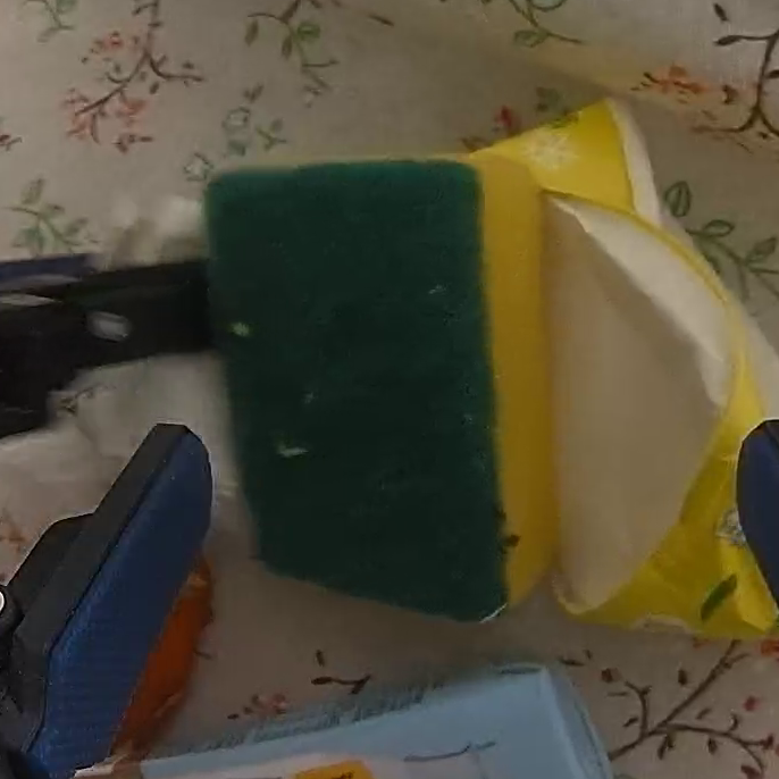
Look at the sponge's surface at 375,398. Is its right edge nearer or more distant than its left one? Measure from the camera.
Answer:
Nearer
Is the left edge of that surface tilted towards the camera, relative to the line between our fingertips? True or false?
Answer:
False
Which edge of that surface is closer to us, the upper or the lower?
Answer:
Upper
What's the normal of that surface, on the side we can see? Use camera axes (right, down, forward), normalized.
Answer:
(-0.45, 0.28, -0.85)
